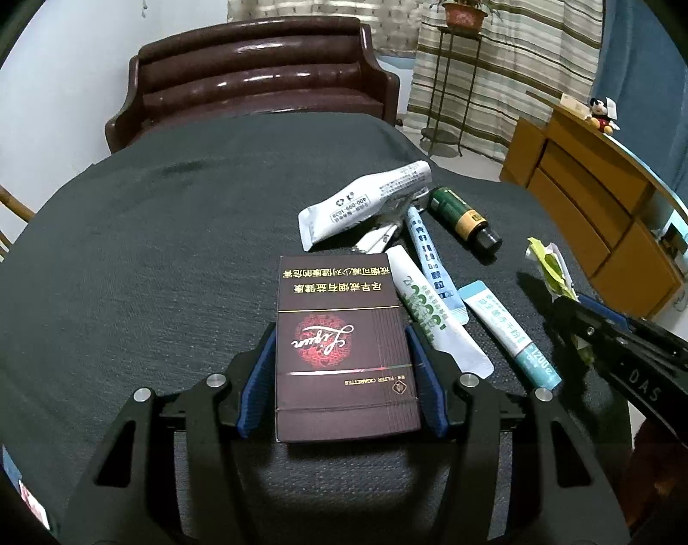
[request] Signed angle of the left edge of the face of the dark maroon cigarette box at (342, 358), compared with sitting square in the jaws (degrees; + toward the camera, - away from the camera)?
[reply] 3
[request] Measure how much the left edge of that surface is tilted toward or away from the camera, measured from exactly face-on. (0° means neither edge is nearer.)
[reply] toward the camera by 4 deg
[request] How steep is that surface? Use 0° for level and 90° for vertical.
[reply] 1 deg
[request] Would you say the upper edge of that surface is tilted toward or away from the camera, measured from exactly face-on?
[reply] away from the camera
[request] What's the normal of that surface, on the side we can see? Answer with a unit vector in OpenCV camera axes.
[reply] x=0.07, y=-0.63, z=-0.78
